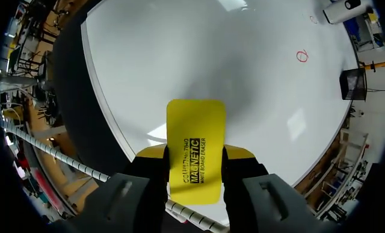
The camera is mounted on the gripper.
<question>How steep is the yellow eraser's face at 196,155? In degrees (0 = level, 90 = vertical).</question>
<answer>5°</answer>
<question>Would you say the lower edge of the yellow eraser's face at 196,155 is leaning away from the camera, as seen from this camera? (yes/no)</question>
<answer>yes</answer>
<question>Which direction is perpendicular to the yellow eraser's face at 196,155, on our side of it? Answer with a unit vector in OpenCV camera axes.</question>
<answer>x=-0.02, y=0.09, z=-1.00</answer>
